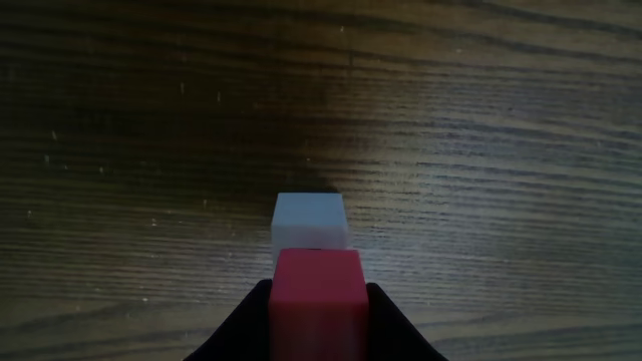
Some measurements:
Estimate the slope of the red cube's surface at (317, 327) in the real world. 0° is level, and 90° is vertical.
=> 18°
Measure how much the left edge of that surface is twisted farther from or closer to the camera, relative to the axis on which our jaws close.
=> closer to the camera by 5°
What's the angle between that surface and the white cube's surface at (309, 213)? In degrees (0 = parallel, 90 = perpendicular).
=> 65°
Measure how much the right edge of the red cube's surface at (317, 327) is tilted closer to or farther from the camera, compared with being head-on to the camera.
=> farther from the camera by 3°
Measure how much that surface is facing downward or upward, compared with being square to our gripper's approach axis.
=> upward by 24°
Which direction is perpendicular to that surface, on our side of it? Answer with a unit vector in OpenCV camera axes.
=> x=0.05, y=0.05, z=-1.00
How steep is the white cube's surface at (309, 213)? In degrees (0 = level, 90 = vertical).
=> 83°
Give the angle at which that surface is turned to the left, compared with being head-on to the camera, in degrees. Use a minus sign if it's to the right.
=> -4
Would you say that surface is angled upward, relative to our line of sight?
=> yes
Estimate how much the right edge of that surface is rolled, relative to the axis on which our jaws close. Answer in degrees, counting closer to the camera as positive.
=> -4
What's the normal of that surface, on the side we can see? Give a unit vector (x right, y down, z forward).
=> x=0.06, y=-0.88, z=-0.47
